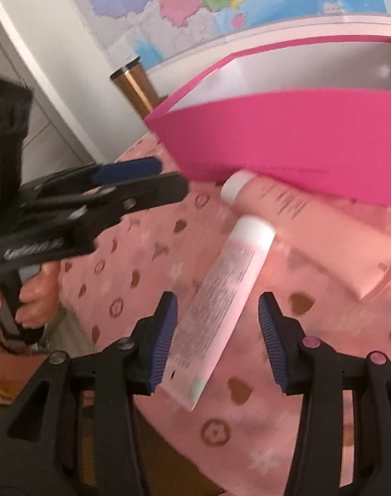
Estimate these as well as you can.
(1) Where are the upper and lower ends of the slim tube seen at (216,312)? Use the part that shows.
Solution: (259,218) and (170,402)
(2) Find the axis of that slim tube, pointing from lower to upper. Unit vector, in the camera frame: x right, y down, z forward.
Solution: [0.44, -0.89, 0.13]
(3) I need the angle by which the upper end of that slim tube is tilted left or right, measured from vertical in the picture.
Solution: Right by 26 deg.
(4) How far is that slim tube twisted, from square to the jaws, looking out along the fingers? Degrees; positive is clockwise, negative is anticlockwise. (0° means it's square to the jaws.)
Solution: 28
